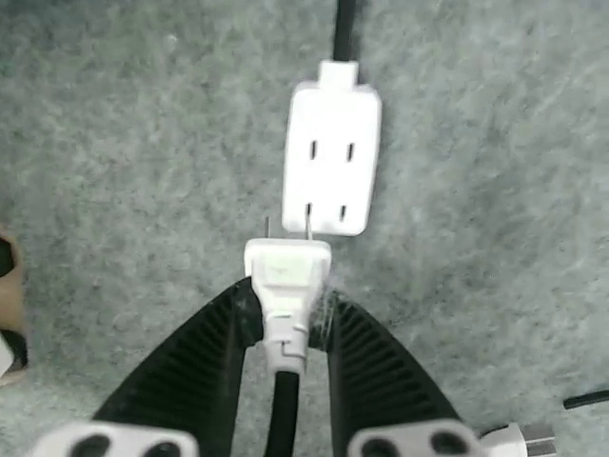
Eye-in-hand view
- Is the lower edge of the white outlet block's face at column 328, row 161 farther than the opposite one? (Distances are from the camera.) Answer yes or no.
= yes
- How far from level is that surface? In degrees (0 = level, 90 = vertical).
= 7°
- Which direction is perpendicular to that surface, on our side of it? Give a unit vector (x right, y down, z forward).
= (-0.04, 0.44, -0.90)
